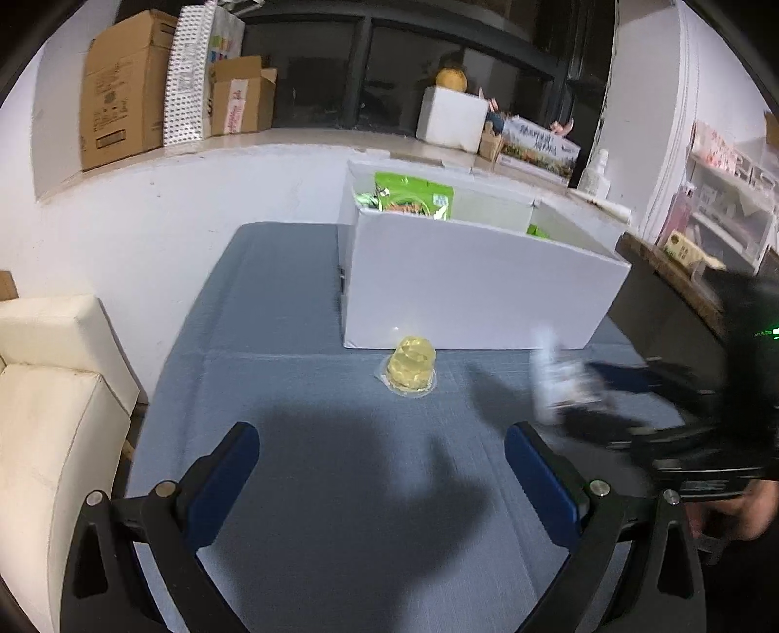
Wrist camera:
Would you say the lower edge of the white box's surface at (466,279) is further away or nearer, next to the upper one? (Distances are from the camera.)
Further away.
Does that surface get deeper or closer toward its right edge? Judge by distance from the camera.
Deeper.
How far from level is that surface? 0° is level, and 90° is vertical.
89 degrees.
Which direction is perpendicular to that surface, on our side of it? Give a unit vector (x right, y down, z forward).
x=0.16, y=0.64, z=-0.75
